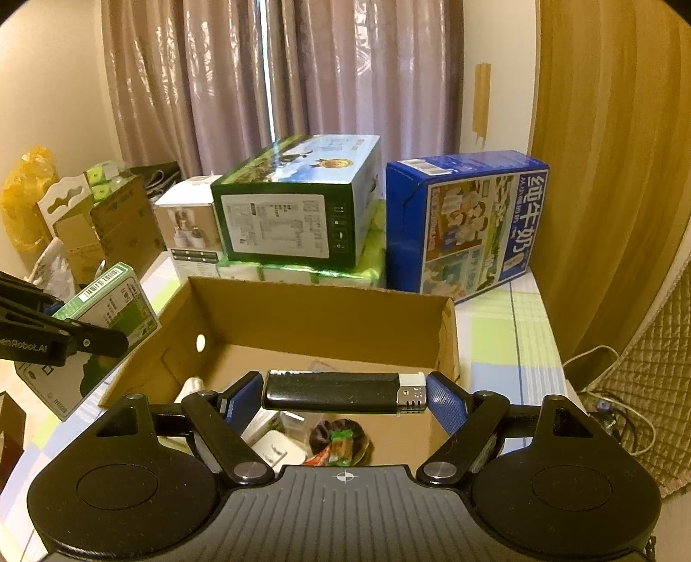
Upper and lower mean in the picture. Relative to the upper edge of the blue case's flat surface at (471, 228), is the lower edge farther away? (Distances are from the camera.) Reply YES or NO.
YES

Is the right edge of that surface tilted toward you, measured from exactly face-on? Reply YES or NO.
NO

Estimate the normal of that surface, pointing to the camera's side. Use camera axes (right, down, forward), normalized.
(0.42, 0.51, -0.75)

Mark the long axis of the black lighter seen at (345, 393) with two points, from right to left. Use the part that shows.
(427, 392) and (262, 391)

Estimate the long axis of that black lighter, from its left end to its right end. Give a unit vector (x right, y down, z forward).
(1.00, -0.01, -0.03)

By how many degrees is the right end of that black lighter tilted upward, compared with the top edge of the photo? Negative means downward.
0

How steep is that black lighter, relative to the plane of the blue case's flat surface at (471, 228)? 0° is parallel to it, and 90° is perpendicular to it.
26 degrees

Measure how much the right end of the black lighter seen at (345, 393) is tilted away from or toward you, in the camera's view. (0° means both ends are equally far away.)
toward by 2 degrees

